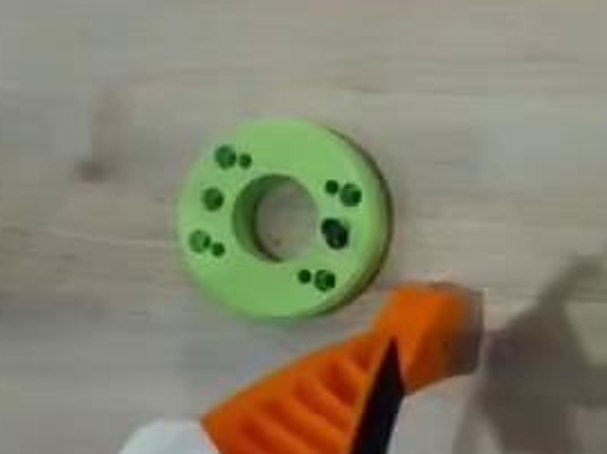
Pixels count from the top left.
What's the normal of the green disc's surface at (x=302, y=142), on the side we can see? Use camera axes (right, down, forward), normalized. (-0.35, -0.09, -0.93)
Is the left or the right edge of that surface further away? the left edge
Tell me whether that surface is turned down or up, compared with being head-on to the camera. up
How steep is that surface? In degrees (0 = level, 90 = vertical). 0 degrees
